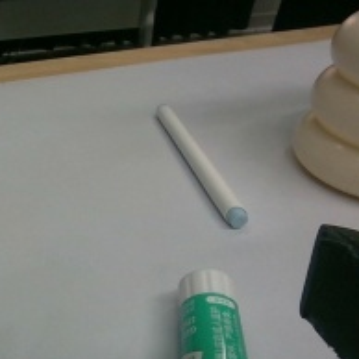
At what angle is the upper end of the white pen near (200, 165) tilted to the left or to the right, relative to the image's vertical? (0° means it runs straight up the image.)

Left by 34 deg

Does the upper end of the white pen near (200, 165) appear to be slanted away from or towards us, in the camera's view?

Away

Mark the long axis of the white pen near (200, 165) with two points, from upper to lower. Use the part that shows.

(159, 106) and (242, 226)

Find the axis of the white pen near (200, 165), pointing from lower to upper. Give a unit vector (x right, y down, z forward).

x=-0.34, y=-0.58, z=0.74

